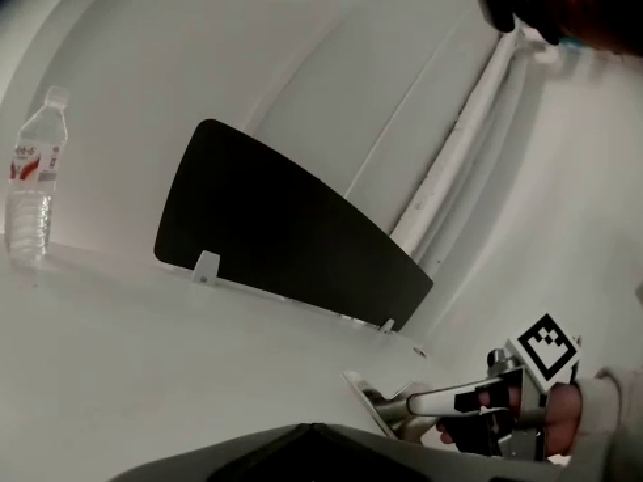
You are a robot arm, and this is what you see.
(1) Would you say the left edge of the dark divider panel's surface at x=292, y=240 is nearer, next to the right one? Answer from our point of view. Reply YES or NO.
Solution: YES
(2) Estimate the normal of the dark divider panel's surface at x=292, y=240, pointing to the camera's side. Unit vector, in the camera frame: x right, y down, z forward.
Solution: [0.47, 0.24, -0.85]
